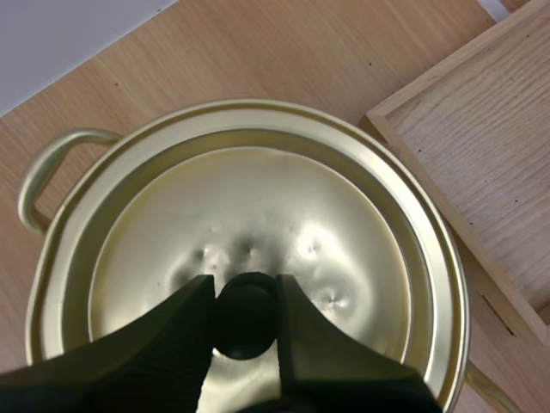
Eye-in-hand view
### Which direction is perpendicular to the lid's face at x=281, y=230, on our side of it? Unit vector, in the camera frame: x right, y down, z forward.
(-0.04, -0.02, -1.00)

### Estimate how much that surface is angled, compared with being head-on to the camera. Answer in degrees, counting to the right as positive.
-1

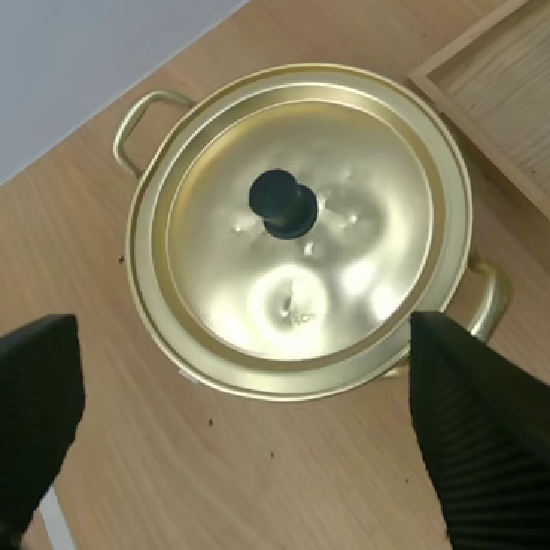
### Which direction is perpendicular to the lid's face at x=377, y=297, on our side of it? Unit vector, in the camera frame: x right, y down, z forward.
(-0.31, -0.25, -0.92)

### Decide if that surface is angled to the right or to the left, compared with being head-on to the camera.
left

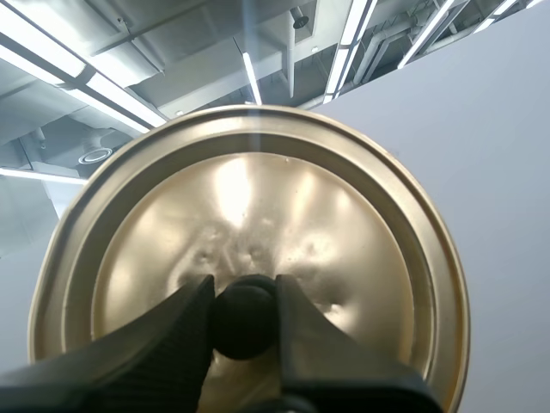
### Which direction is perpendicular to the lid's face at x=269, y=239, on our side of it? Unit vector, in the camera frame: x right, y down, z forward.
(-0.04, -0.19, -0.98)

